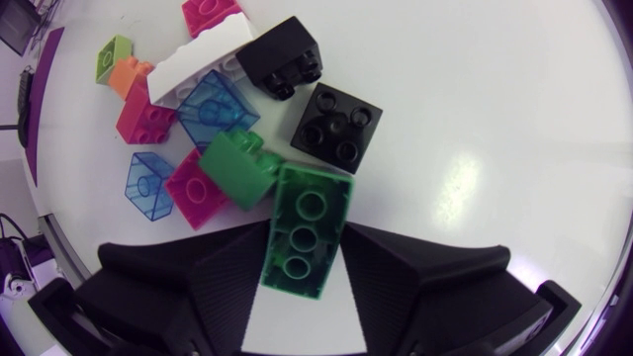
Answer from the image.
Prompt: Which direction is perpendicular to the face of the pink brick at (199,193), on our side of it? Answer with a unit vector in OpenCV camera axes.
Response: x=-0.04, y=0.11, z=-0.99

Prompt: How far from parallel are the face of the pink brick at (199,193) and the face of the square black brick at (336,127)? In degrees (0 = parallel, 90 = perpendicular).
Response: 5°

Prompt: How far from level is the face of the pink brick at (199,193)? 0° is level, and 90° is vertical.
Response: 3°

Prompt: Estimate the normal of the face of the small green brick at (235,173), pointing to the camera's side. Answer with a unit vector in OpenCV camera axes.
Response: x=-0.02, y=0.16, z=-0.99

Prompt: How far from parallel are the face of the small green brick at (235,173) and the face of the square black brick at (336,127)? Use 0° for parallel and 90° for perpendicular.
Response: 3°

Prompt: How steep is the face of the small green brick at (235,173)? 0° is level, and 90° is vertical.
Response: 4°

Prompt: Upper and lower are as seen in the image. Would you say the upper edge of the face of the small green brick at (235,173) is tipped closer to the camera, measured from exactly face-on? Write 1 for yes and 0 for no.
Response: 1

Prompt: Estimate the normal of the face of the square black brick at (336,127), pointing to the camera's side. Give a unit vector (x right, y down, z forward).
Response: x=-0.06, y=0.19, z=-0.98

